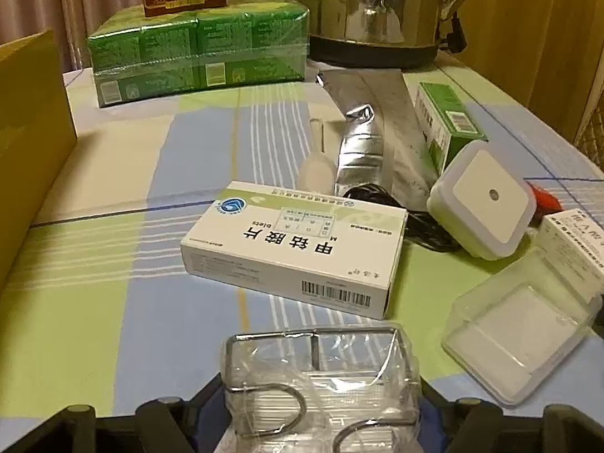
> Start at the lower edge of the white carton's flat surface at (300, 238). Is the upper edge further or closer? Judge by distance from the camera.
further
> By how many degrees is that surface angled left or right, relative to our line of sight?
left by 2°
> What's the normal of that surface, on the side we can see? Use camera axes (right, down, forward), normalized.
[-0.02, -0.79, -0.62]
